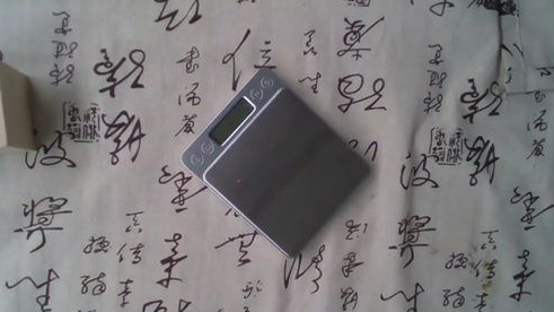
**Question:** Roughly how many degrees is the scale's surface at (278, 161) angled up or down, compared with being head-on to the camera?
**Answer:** 1 degree up.

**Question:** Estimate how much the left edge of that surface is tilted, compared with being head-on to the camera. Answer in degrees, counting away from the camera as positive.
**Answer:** -8

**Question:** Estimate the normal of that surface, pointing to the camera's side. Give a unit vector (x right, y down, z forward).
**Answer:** (0.13, -0.03, -0.99)

